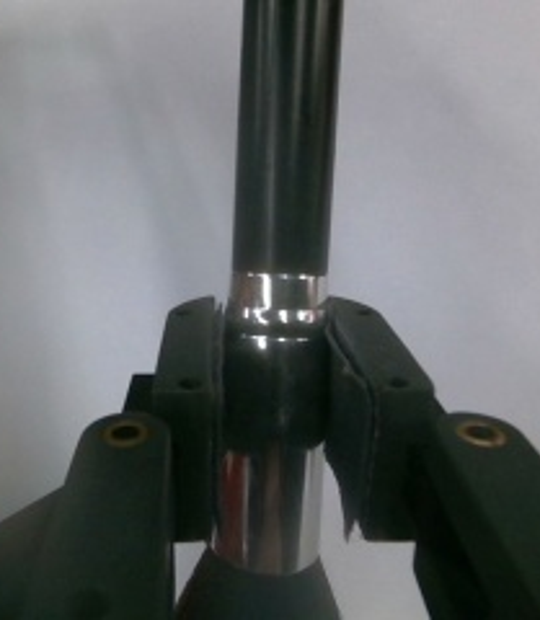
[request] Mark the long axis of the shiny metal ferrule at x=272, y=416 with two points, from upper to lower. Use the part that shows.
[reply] x=272, y=274 and x=271, y=571
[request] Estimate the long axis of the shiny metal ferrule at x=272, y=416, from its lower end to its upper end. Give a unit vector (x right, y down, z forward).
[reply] x=0.00, y=-0.97, z=-0.26
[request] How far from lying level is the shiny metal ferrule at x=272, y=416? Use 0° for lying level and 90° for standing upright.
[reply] 43 degrees
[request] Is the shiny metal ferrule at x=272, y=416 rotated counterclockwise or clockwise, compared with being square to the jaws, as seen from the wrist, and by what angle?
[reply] counterclockwise by 2 degrees
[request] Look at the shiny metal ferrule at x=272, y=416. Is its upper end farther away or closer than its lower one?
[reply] closer
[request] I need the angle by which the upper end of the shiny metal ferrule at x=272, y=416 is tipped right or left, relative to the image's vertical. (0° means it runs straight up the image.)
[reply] 0 degrees
